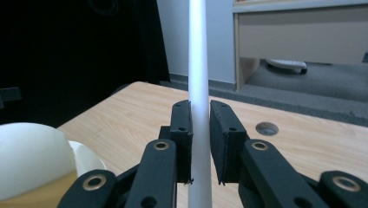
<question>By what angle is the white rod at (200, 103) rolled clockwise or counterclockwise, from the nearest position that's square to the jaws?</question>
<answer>0°.</answer>
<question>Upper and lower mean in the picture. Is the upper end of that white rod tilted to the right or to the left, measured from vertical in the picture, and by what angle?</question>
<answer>To the left by 1°.</answer>
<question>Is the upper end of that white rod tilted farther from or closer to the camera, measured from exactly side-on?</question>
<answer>Farther from the camera.</answer>
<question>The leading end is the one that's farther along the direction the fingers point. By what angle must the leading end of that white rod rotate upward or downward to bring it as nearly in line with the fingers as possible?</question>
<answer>Turn it downward by 58°.</answer>
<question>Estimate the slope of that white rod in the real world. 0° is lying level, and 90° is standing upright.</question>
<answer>41°.</answer>
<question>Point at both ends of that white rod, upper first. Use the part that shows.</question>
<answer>(197, 0) and (202, 207)</answer>
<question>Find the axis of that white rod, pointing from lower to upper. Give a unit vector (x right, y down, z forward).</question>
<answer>[0.00, -0.97, 0.25]</answer>
